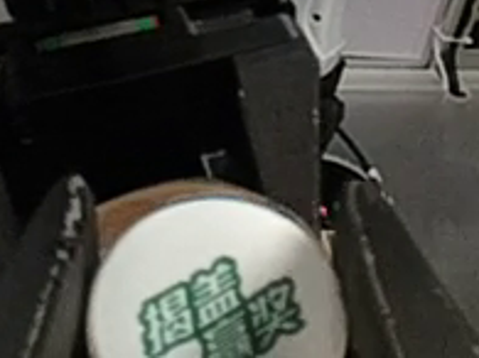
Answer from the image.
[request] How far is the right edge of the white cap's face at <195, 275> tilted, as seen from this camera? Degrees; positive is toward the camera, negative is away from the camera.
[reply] -1
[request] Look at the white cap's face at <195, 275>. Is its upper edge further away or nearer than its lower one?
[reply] further away
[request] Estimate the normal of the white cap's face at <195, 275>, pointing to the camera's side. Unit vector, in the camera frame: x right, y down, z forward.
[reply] [0.06, -0.39, -0.92]
